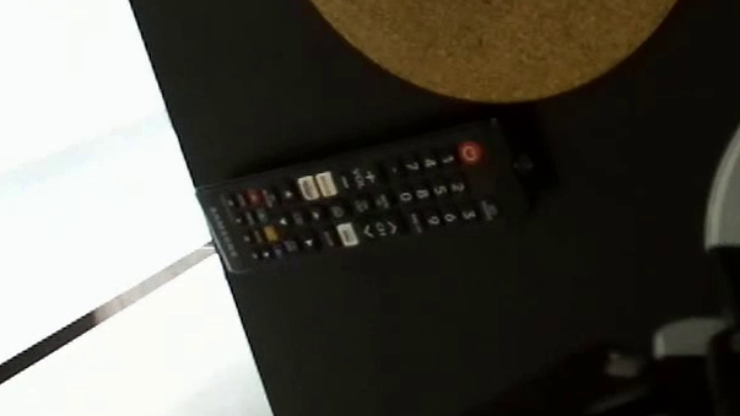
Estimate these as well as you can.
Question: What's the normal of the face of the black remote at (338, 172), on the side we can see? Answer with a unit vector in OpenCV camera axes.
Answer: x=-0.54, y=0.41, z=-0.73

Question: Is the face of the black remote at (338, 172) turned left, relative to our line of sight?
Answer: Yes

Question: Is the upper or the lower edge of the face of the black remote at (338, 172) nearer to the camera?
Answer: The upper edge

